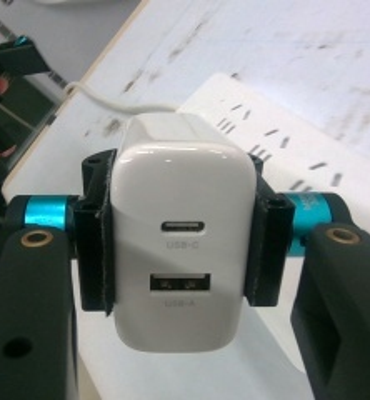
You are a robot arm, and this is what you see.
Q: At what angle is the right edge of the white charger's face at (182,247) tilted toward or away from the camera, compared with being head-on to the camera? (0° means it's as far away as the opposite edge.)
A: Away by 5 degrees
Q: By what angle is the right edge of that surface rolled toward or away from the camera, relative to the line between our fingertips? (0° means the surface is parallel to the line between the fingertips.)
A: Toward by 2 degrees
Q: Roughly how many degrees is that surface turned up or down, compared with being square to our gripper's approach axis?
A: Down by 1 degree
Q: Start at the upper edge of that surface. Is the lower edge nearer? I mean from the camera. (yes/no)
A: No
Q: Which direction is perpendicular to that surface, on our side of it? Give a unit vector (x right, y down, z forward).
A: (0.09, 0.33, -0.94)
